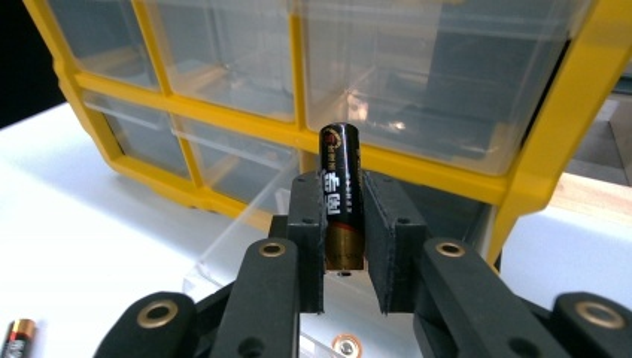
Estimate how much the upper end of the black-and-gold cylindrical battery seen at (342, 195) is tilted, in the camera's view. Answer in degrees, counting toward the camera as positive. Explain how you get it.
Ends: upper (337, 123); lower (348, 269)
Axis, lower to upper (right, down, forward): (-0.06, -0.98, 0.17)
Result: -7
